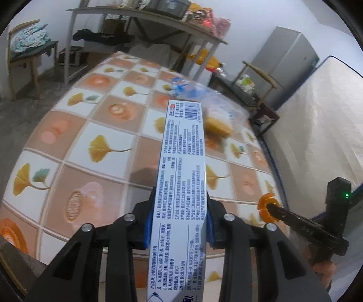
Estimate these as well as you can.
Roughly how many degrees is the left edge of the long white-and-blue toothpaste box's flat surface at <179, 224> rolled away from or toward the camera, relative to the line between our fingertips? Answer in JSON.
{"direction": "toward", "degrees": 4}

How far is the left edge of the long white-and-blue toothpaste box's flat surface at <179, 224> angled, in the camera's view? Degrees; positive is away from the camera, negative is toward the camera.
-6

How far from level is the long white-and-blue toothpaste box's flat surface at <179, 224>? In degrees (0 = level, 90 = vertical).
20 deg.

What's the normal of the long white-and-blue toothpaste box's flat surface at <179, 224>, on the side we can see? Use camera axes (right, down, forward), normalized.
[0.12, -0.59, -0.80]

